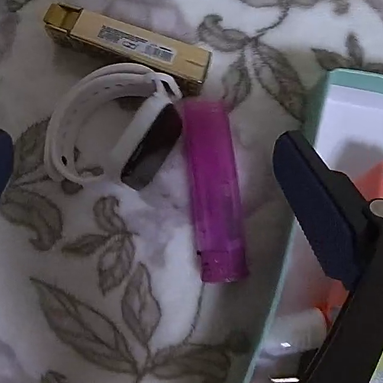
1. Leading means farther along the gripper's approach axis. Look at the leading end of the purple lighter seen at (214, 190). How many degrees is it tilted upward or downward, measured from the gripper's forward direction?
up by 46°
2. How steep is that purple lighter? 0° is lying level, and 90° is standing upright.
1°
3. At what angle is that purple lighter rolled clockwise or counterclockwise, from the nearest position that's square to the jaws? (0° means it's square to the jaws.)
CCW by 6°
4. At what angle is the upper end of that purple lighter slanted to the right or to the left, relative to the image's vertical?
left by 7°
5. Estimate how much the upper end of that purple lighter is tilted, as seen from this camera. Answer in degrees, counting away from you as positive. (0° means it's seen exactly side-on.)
3
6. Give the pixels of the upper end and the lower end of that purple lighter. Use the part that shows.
(202, 96) and (224, 282)
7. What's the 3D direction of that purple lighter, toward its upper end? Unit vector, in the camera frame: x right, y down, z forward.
(-0.11, -0.99, 0.06)
